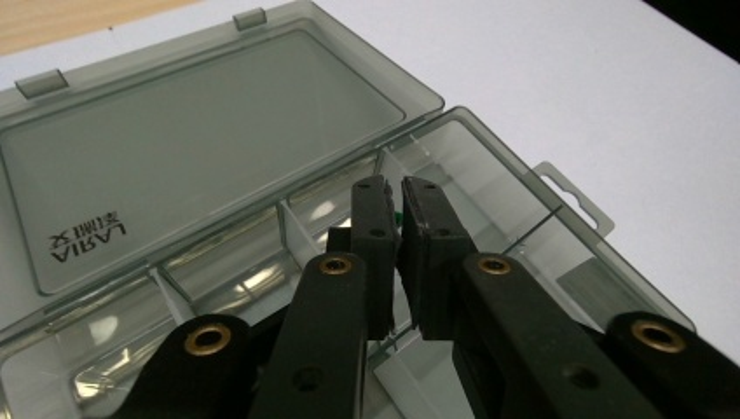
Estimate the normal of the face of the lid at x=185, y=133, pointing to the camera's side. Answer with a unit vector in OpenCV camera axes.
x=0.13, y=-0.50, z=-0.86

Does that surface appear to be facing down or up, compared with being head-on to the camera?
Up

